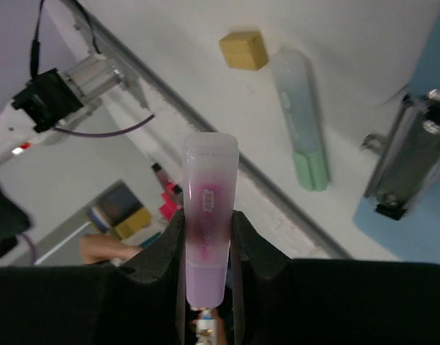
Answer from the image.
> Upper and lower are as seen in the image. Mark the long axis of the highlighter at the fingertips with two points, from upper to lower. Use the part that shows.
(210,132) and (205,307)
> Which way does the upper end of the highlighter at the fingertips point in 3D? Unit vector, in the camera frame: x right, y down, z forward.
x=0.04, y=-0.87, z=-0.50
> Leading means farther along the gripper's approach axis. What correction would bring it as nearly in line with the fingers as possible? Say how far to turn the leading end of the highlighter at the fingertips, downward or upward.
Turn it down by 72°.
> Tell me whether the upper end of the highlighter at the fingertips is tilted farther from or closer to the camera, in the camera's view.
Closer.
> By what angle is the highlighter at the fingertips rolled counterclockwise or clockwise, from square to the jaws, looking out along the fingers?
CW by 2°.
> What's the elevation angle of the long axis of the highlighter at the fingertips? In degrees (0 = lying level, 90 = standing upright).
27°.
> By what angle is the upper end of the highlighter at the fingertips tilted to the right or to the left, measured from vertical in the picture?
Right by 2°.
